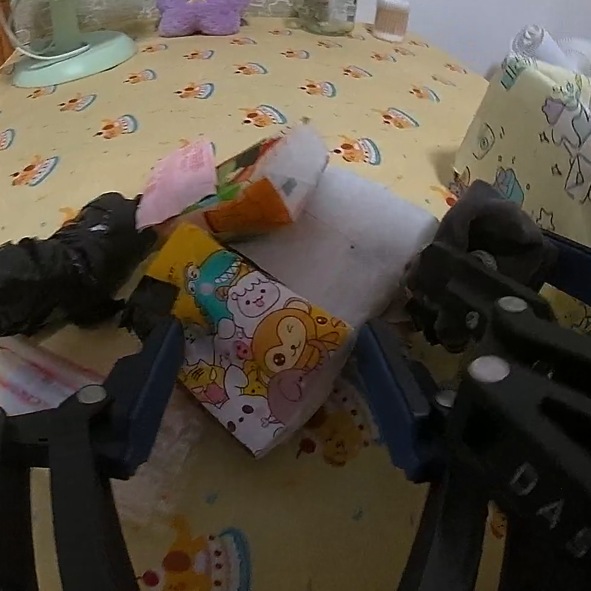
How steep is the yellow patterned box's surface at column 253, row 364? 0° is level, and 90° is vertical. 38°
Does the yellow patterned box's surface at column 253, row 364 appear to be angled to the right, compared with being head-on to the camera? No
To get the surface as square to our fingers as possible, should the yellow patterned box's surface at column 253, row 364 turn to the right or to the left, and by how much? Turn it 28° right
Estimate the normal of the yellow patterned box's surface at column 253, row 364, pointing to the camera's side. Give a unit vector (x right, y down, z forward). (-0.33, -0.11, -0.94)
